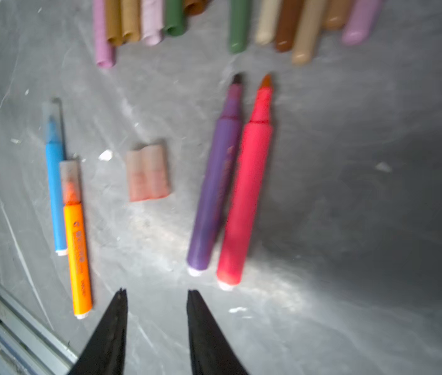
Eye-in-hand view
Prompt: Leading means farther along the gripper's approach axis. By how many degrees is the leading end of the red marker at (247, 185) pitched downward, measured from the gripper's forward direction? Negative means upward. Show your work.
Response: Ends: upper (269, 74); lower (226, 290)
Axis, lower to upper (right, down, forward): (0.19, -0.98, -0.11)
Fingers: (-0.28, -0.47, 0.84)
Result: -71

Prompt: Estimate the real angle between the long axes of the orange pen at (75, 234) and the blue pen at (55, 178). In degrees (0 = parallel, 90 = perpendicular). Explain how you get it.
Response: Ends: lower (83, 318); upper (68, 160)
Axis, upper to lower (right, down, forward): (0.08, 0.99, 0.08)
Other ends: upper (51, 99); lower (59, 256)
Other axis, lower to upper: (-0.06, -1.00, -0.03)
Result: 3 degrees.

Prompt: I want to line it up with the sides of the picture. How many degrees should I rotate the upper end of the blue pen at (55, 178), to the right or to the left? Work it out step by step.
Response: Ends: upper (51, 99); lower (59, 256)
Result: Turn it 3 degrees right.

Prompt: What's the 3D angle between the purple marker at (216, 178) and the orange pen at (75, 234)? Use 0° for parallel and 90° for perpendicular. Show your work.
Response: Ends: upper (240, 74); lower (194, 276)
Axis, lower to upper (right, down, forward): (0.23, -0.97, -0.11)
Other ends: upper (68, 160); lower (83, 318)
Other axis, lower to upper: (-0.08, -0.99, -0.08)
Result: 18 degrees.

